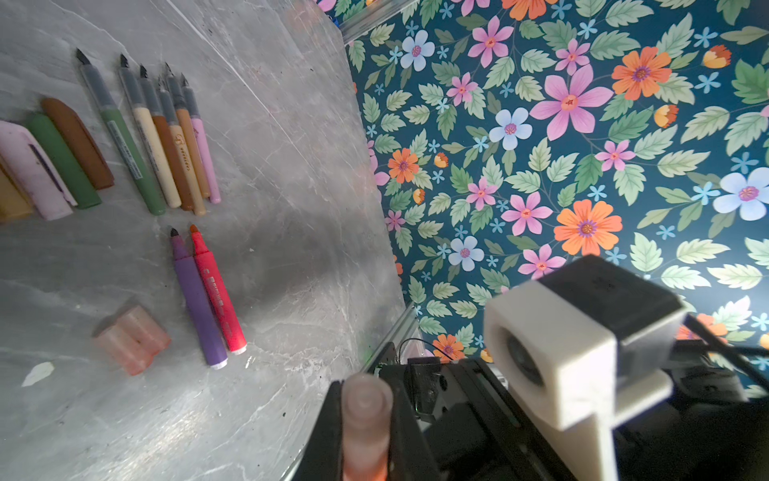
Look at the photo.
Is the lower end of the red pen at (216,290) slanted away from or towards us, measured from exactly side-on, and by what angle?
6° away
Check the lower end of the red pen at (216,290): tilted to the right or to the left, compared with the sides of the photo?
Right
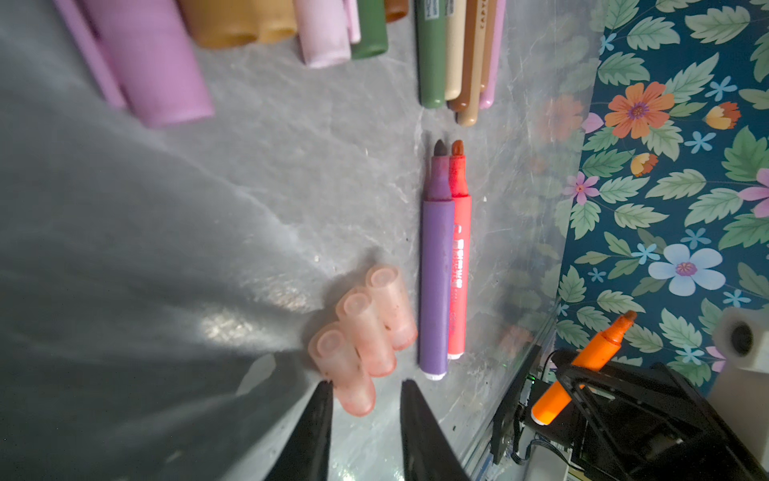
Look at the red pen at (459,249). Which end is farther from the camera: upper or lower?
Lower
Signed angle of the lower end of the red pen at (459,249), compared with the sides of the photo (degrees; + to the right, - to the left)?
-1
